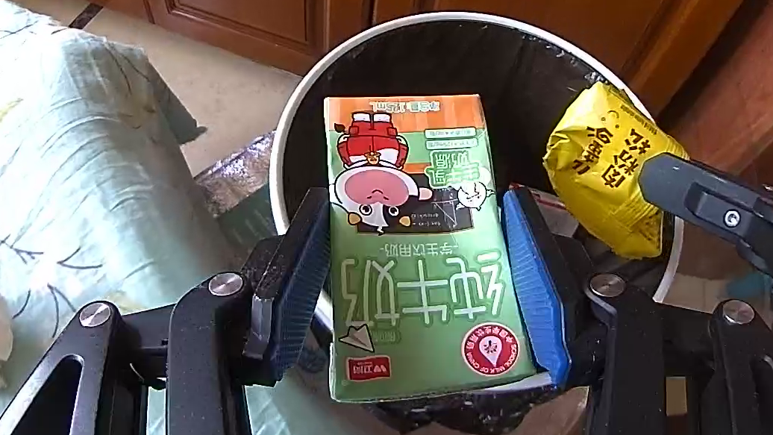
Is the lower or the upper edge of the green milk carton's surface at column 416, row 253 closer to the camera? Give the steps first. Normal (right, down, forward): [0.03, -0.35, -0.94]
Result: the lower edge
